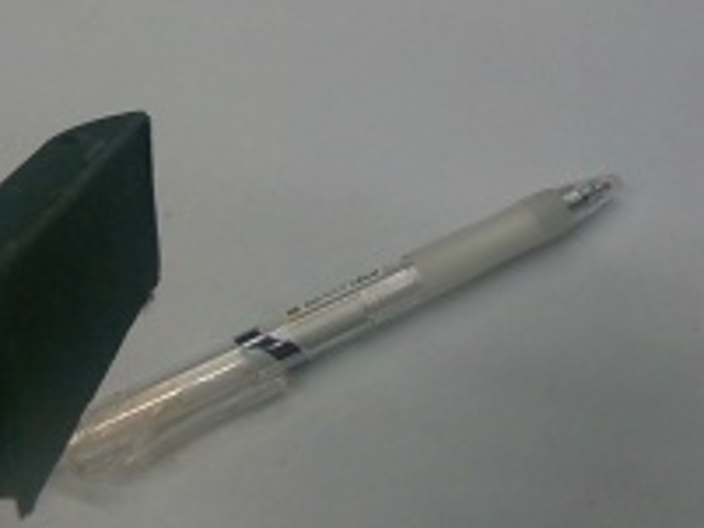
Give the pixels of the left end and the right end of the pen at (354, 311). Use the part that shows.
(65, 461) and (615, 175)
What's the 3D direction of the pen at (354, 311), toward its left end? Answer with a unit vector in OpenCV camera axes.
(-0.89, 0.45, -0.04)
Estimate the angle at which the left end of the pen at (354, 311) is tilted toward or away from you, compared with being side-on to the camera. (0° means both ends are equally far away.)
1 deg toward
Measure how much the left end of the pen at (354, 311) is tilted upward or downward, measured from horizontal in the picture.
27 deg down
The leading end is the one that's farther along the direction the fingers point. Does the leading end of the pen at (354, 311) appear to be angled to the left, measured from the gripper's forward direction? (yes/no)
No
